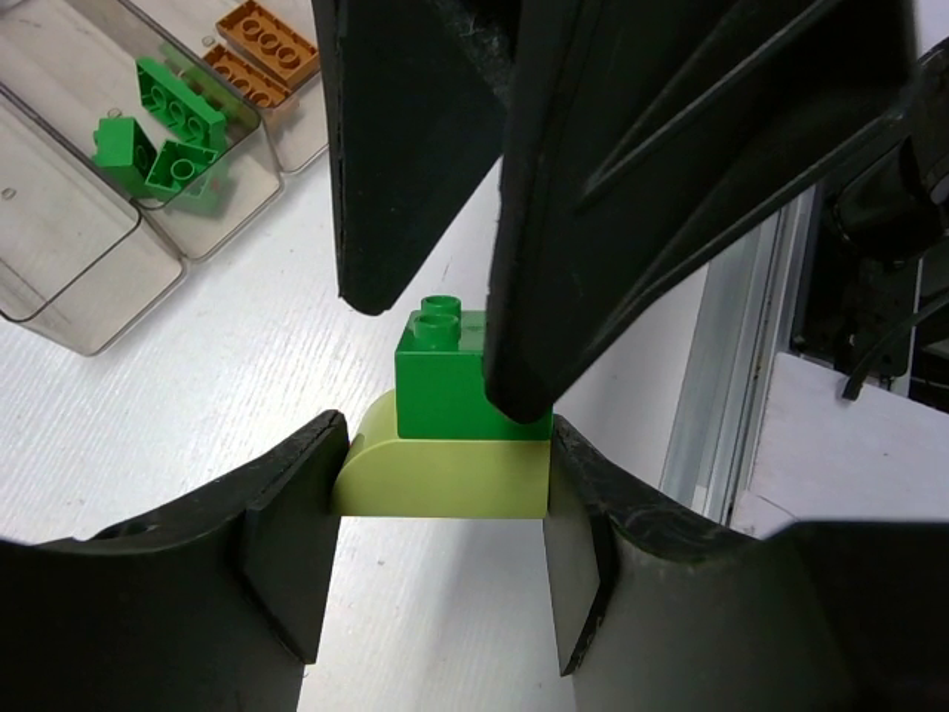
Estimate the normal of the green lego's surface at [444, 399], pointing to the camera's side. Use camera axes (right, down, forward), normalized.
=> x=0.00, y=0.32, z=-0.95
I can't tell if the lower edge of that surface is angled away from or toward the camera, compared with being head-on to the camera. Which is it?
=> away from the camera
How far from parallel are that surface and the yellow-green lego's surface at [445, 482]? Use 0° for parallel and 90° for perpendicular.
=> 2°
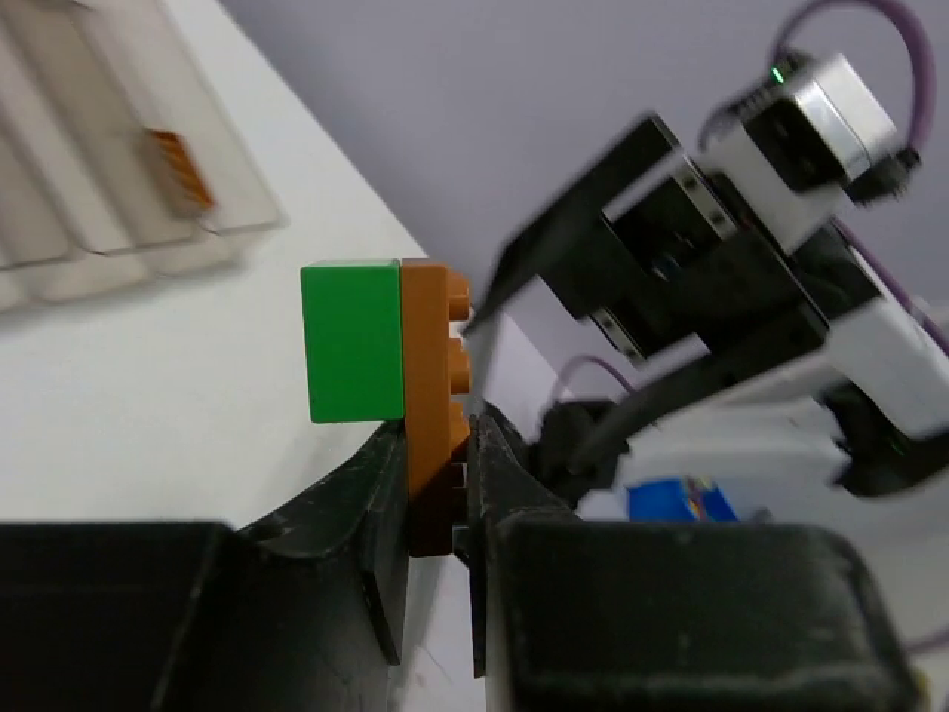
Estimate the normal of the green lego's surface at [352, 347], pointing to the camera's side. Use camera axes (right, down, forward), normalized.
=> x=0.09, y=0.23, z=-0.97
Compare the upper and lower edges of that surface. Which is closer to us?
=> the upper edge
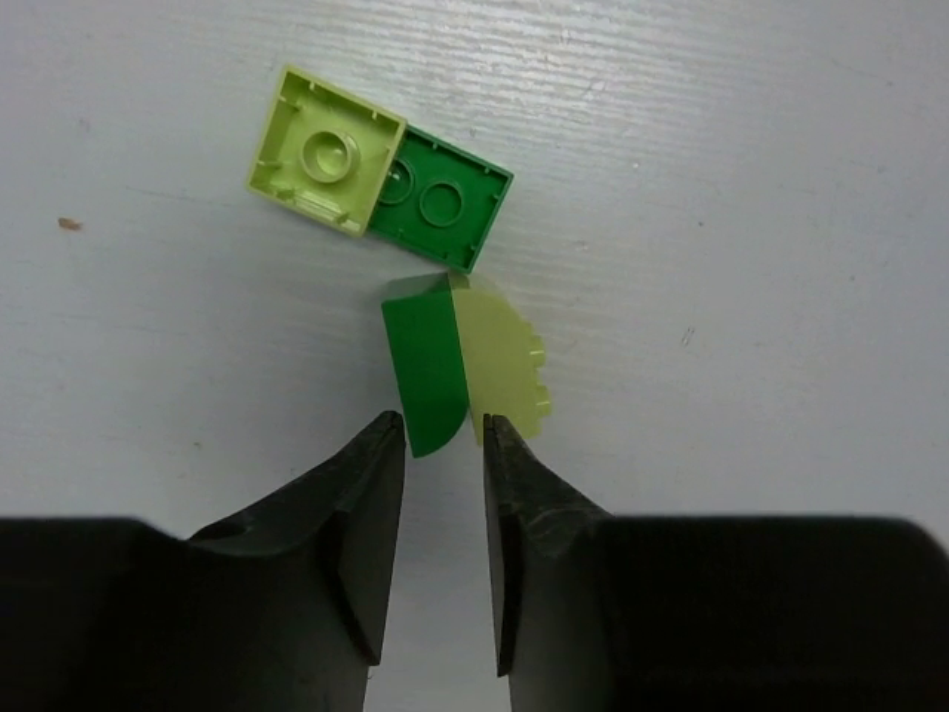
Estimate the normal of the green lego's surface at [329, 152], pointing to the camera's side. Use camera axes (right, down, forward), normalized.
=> x=0.14, y=0.39, z=-0.91
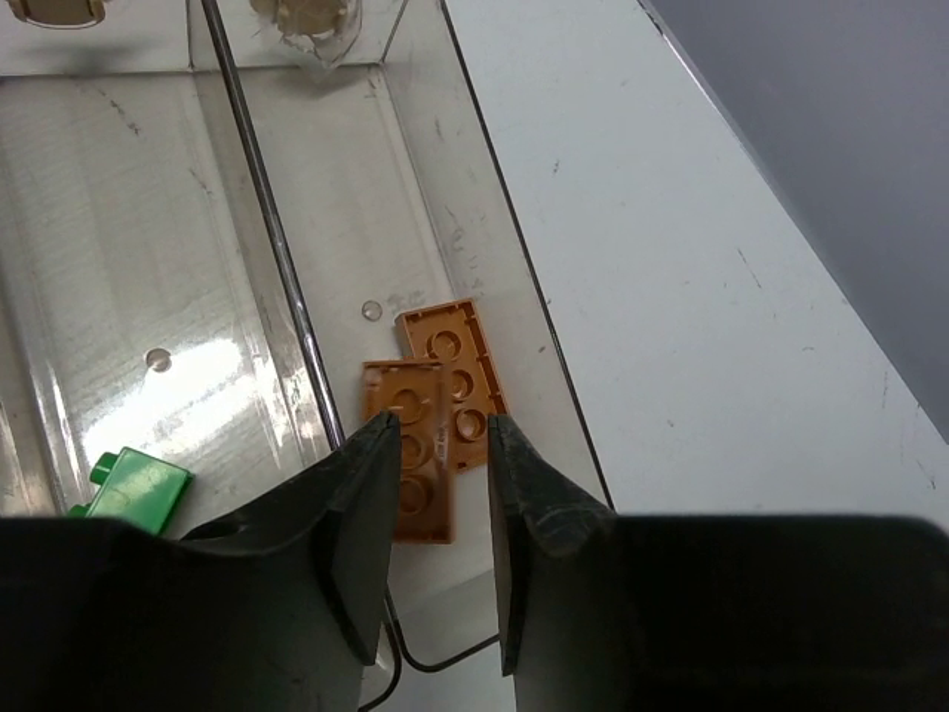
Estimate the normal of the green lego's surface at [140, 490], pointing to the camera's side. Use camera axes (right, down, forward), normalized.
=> x=0.39, y=-0.18, z=-0.90
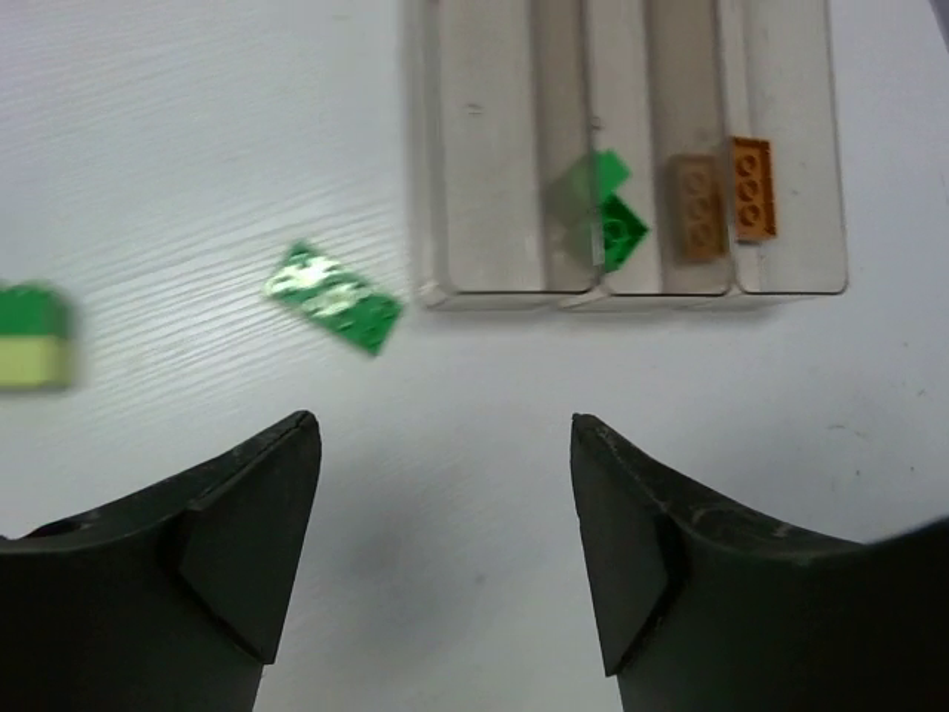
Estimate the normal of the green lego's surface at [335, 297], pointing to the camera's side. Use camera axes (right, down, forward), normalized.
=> x=0.29, y=-0.06, z=-0.96
